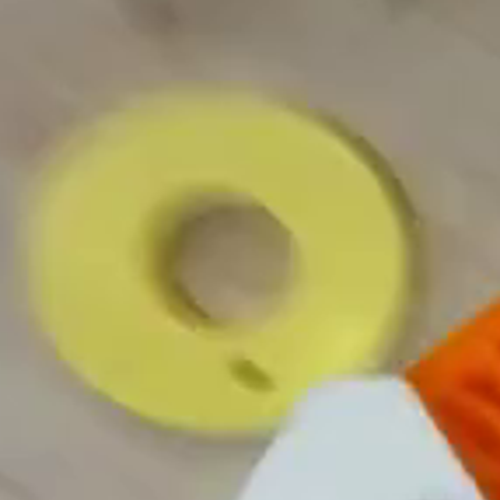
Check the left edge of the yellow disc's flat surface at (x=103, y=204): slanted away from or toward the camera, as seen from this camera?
Away from the camera.
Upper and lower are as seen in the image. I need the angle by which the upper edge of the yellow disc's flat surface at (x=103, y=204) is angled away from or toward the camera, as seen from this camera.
7° toward the camera.
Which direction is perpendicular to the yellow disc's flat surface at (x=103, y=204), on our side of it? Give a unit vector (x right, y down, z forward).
(-0.27, 0.15, -0.95)
